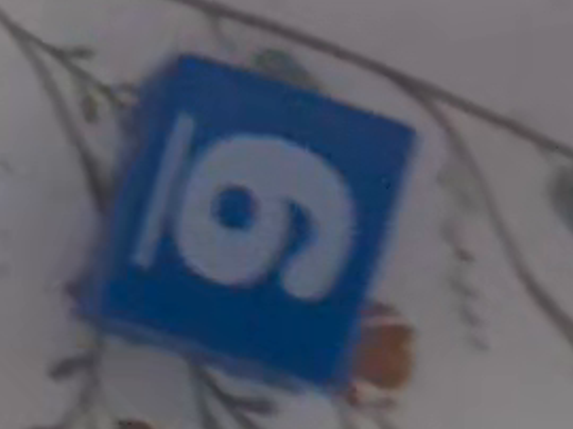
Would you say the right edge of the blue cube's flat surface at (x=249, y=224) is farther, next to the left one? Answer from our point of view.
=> yes
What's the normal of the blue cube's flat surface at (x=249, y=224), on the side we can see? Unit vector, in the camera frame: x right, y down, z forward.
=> (0.35, -0.11, -0.93)
